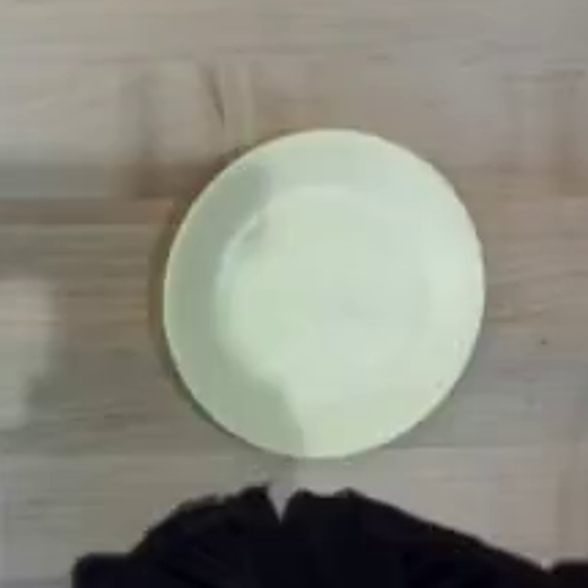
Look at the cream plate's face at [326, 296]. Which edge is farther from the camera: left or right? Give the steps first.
Normal (right, down, forward): x=0.26, y=0.05, z=-0.96
Result: the right edge

